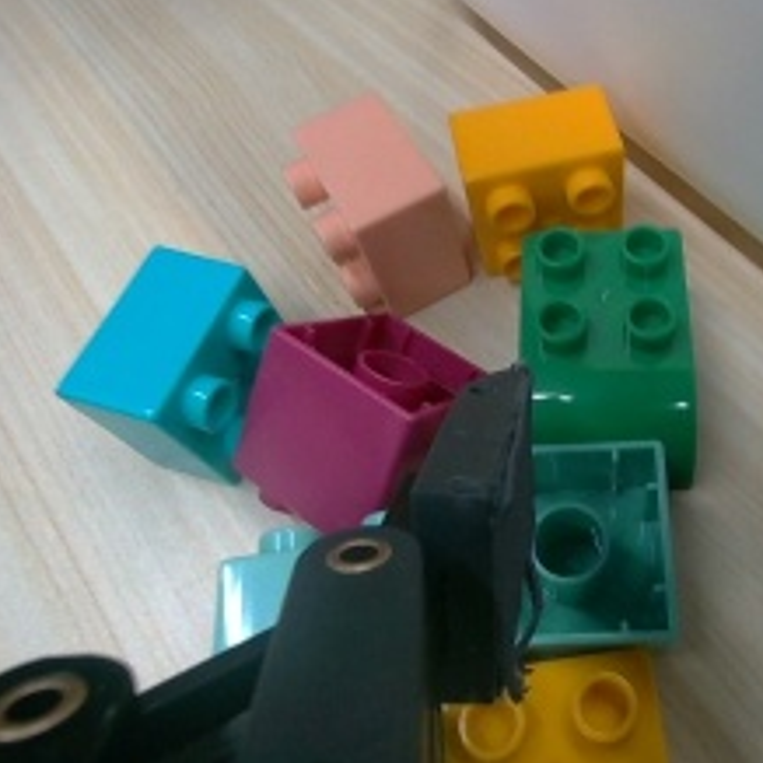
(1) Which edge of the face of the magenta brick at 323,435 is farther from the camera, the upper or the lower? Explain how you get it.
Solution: Normal (right, down, forward): x=-0.62, y=0.15, z=-0.77
Result: Lower
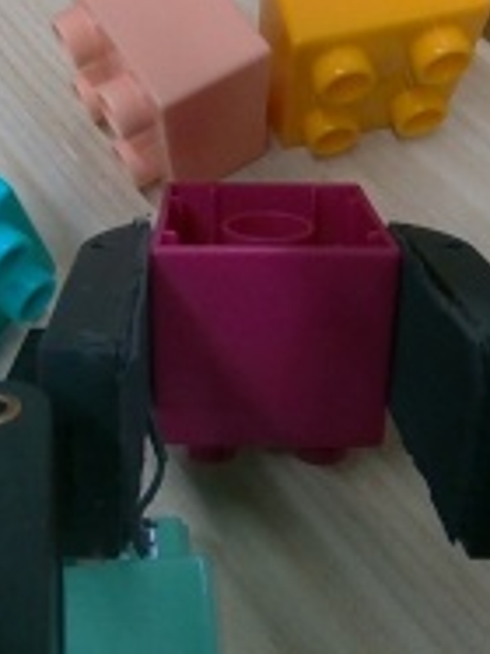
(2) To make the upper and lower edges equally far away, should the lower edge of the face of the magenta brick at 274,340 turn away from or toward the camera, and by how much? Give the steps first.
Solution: Normal (right, down, forward): x=0.05, y=0.32, z=-0.95
Result: Turn it toward the camera by 20°
